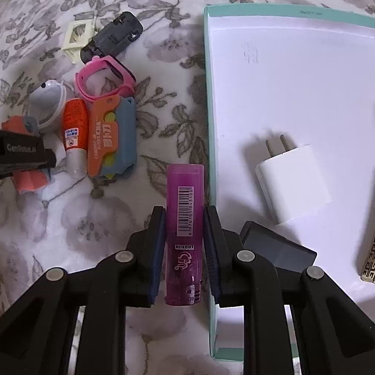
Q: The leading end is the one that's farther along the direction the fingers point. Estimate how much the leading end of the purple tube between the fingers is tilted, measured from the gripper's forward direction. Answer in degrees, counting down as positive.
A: -63
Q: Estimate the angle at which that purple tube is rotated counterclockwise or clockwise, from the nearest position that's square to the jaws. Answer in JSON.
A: {"direction": "clockwise", "degrees": 1}
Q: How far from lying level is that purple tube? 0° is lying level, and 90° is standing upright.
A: 6°
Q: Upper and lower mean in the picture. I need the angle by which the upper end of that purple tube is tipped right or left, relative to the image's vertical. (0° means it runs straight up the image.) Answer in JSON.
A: {"direction": "right", "degrees": 2}
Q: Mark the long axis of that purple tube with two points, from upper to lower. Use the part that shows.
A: x=186, y=164 and x=182, y=305
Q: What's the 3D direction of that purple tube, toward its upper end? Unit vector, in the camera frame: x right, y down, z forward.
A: (0.02, -1.00, 0.06)
